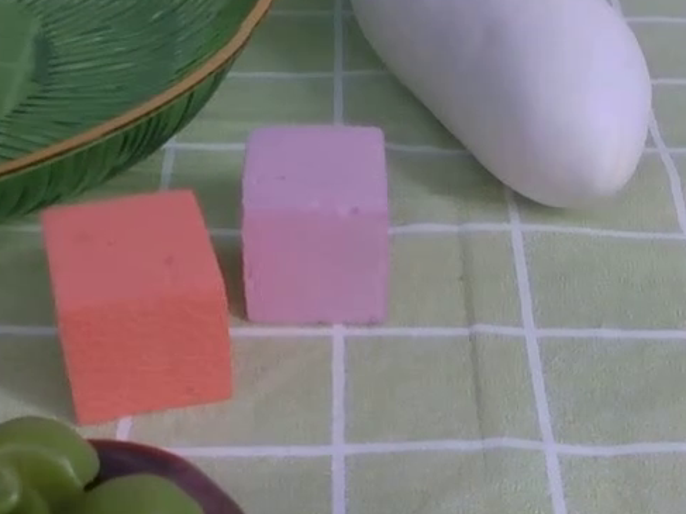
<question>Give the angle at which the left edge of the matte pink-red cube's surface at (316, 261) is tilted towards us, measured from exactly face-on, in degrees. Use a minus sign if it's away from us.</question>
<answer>1</answer>
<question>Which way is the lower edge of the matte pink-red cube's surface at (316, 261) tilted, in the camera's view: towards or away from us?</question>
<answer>Away.</answer>
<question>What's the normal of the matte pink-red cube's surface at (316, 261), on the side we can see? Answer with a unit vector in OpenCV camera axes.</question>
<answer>x=0.02, y=0.63, z=-0.78</answer>
